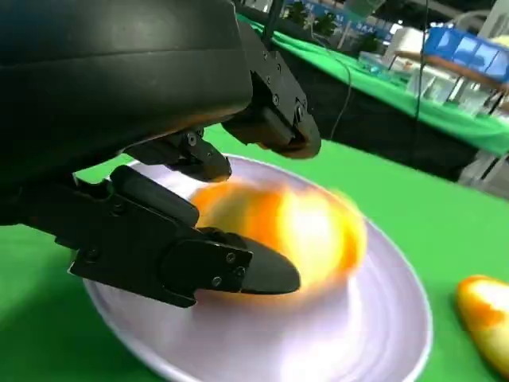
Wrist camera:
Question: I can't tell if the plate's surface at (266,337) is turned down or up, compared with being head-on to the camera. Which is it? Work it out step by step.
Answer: Normal (right, down, forward): (0.30, -0.83, -0.48)
Result: up

